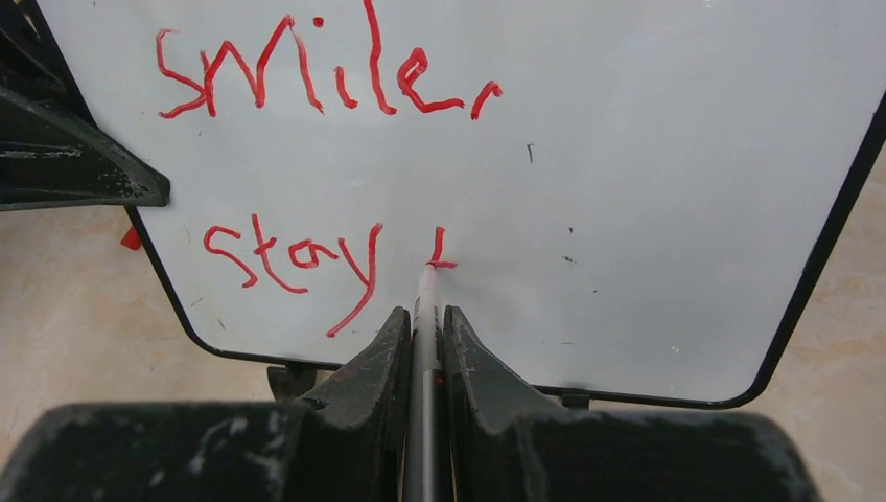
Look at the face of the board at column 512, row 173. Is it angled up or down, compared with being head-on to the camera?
down
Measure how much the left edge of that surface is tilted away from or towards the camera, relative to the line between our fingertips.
away by 11 degrees
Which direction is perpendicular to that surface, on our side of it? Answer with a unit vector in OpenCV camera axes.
(-0.19, 0.53, -0.82)
